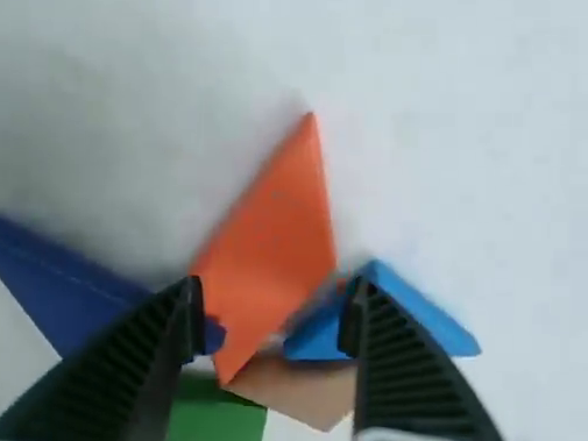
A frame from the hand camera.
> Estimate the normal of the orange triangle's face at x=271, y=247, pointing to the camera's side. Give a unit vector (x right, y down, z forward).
[0.05, 0.47, -0.88]
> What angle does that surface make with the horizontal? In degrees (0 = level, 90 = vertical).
2°.
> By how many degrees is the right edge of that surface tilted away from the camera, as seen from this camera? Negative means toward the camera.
1
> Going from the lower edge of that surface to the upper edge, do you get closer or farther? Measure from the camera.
Closer.
